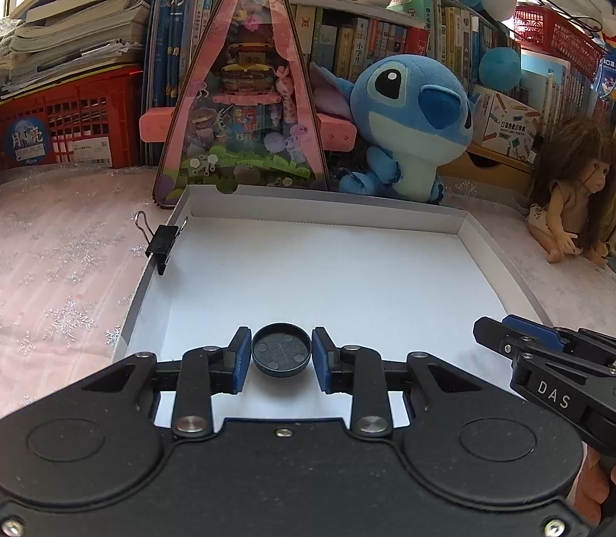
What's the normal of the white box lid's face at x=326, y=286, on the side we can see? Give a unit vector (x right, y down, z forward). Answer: (0.16, -0.74, -0.65)
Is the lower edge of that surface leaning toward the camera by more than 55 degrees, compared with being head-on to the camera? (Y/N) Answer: N
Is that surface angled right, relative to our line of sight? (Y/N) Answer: Y
